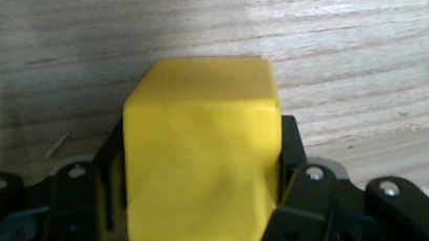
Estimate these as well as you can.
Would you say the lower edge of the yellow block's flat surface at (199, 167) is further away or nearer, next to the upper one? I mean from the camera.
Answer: further away
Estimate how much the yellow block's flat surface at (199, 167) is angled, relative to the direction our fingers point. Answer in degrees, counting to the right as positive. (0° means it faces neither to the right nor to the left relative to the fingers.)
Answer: 0
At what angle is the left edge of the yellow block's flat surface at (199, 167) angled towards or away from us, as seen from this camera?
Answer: 5° away
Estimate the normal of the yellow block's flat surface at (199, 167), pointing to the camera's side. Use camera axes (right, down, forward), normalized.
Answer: [-0.05, 0.38, -0.92]
